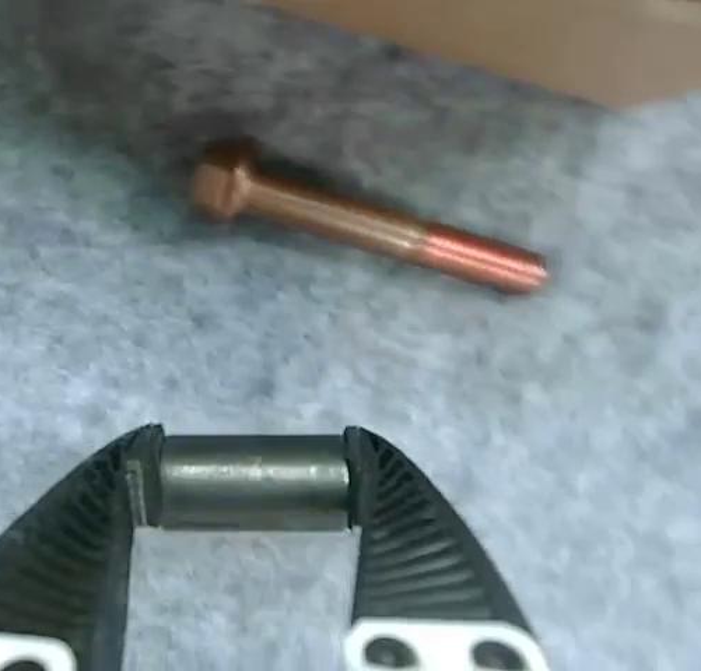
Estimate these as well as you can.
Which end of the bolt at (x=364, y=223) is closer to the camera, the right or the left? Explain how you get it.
Ends: right (x=545, y=283); left (x=194, y=167)
Axis, left to right (right, down, forward): x=0.93, y=0.30, z=0.21
Result: Left
